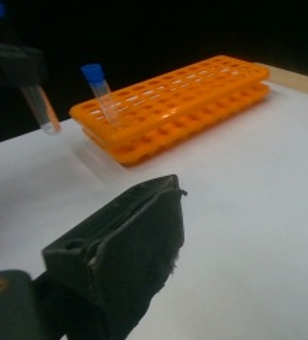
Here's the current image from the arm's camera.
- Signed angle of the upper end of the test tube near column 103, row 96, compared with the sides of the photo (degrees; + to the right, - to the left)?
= -25
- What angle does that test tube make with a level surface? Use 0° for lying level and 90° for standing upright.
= 78°
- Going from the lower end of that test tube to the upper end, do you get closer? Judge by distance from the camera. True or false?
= true
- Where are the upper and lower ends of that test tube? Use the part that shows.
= column 89, row 64 and column 117, row 125
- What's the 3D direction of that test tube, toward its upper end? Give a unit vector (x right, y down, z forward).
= [-0.25, -0.67, -0.70]
